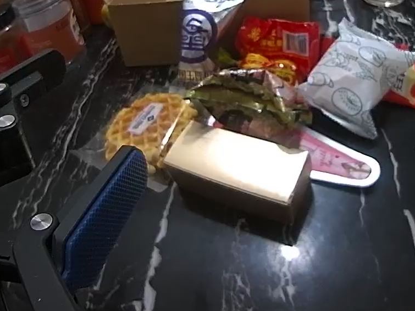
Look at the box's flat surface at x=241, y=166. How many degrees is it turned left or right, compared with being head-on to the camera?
Left by 12°.

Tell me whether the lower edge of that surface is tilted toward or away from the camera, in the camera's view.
Toward the camera.

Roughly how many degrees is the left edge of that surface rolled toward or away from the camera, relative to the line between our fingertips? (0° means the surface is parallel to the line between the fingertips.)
Away from the camera by 5°.

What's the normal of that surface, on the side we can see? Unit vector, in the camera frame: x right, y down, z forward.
[-0.24, -0.58, -0.77]

